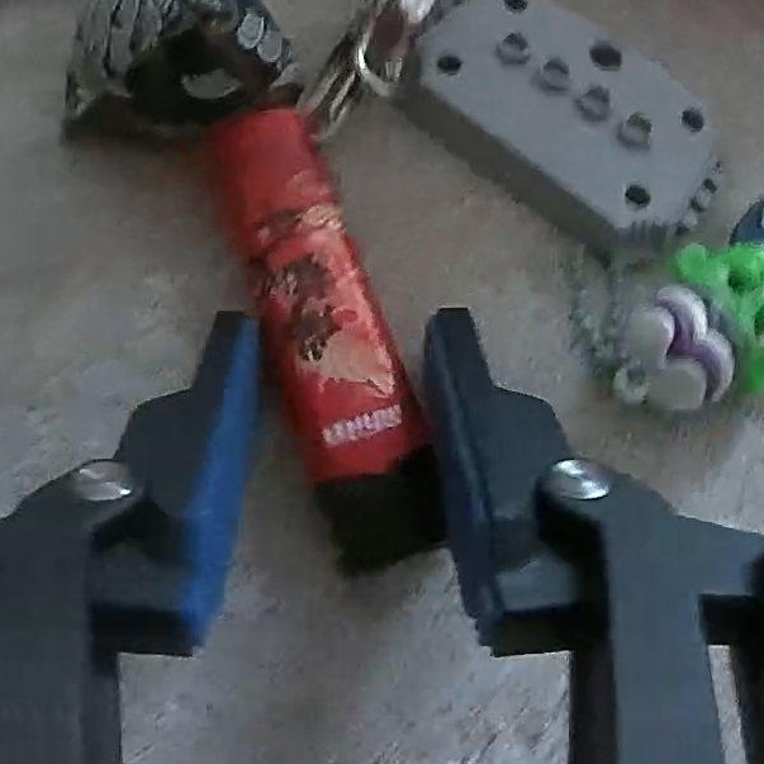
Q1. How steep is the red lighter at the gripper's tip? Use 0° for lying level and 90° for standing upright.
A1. 1 degree

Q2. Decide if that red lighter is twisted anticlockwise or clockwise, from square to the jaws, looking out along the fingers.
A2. anticlockwise

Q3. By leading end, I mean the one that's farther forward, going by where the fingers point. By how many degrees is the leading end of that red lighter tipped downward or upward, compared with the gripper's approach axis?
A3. up by 43 degrees

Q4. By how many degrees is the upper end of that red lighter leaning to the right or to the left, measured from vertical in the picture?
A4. left by 21 degrees

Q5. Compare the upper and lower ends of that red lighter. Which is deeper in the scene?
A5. upper

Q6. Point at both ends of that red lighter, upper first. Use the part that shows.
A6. (246,112) and (413,555)

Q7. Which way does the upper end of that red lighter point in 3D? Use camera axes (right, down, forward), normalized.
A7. (-0.36, -0.91, 0.21)

